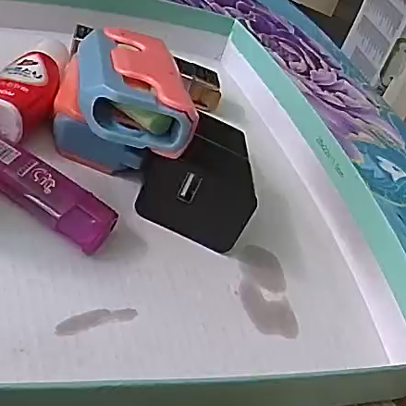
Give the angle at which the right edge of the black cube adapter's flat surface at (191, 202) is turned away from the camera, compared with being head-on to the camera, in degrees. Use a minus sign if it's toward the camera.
-3
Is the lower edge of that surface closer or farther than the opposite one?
farther
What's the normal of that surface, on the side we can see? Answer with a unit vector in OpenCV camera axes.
(-0.03, 0.54, -0.84)
